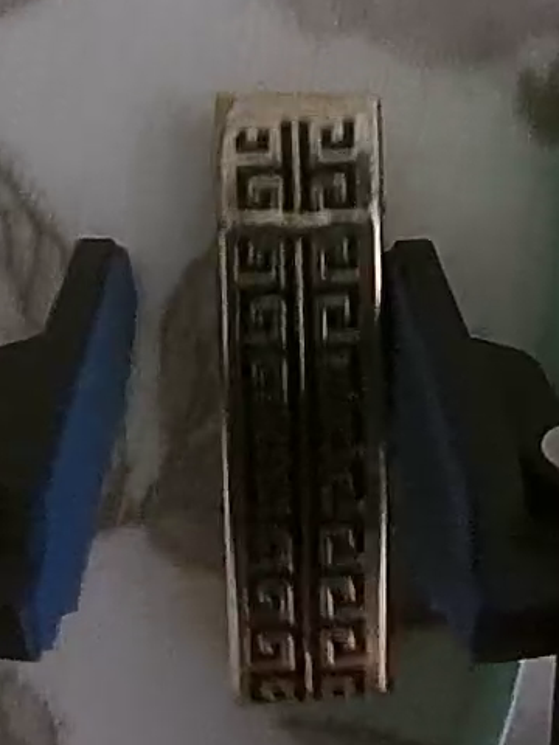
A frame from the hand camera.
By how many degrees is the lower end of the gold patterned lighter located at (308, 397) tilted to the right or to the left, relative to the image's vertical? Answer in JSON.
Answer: {"direction": "right", "degrees": 3}
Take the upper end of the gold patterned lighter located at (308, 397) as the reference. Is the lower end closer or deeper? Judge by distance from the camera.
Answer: deeper
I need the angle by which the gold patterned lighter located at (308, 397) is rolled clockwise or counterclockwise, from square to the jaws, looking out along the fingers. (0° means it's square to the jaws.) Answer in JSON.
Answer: {"direction": "CCW", "degrees": 4}
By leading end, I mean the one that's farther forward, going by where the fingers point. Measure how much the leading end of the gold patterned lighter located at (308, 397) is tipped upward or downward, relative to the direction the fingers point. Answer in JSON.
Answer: {"direction": "up", "degrees": 62}
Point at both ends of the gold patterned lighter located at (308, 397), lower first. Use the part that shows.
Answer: (322, 698) and (290, 92)
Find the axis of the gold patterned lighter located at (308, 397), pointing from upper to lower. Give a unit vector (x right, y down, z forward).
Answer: (0.06, 0.99, 0.14)
